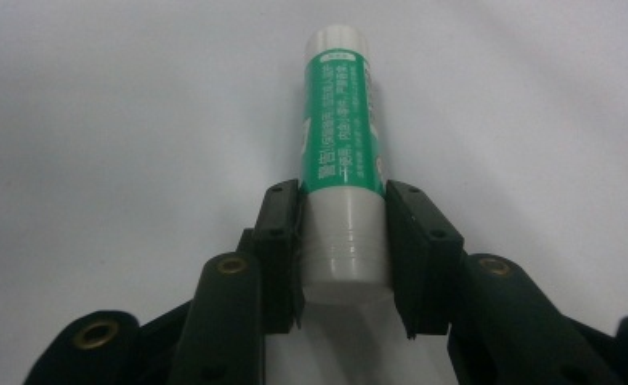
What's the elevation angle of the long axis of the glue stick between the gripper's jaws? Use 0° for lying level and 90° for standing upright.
0 degrees.
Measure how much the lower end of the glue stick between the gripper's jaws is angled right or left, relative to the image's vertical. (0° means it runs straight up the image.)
Right by 2 degrees.
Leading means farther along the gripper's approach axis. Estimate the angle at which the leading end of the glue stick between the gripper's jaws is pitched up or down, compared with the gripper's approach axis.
Up by 43 degrees.
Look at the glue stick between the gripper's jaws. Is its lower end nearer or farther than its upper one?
Nearer.
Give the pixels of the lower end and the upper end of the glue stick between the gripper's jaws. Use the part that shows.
(347, 304) and (337, 25)
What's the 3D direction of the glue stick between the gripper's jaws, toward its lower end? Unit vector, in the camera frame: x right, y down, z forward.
[-0.01, 0.88, -0.48]
